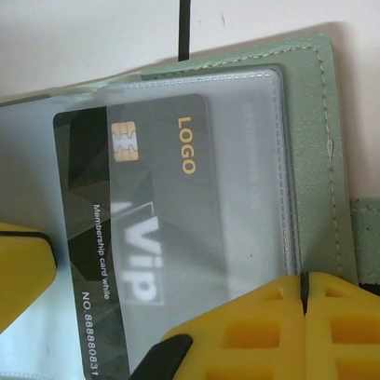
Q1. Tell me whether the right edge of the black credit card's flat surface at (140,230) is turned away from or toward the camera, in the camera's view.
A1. toward

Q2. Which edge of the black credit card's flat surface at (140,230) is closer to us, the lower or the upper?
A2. upper

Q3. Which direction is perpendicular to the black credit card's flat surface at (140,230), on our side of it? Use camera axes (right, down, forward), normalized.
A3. x=-0.56, y=0.13, z=-0.82

